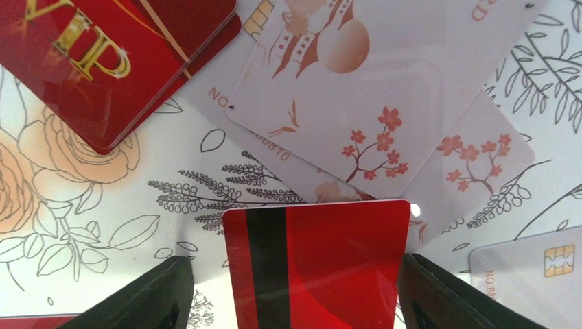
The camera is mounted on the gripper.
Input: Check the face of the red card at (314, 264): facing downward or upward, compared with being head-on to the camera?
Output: Downward
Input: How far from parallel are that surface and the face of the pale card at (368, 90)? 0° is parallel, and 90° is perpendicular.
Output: 1 deg
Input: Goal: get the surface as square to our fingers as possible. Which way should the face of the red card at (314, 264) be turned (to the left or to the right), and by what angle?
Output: Turn it 1 deg to the left
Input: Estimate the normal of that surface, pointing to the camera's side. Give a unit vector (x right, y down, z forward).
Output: [-0.02, 0.35, -0.94]
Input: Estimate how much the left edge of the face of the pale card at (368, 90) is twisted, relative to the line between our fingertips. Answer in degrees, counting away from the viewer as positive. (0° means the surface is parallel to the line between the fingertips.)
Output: -1
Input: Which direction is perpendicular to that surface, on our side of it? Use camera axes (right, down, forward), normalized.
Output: [-0.02, 0.33, -0.94]
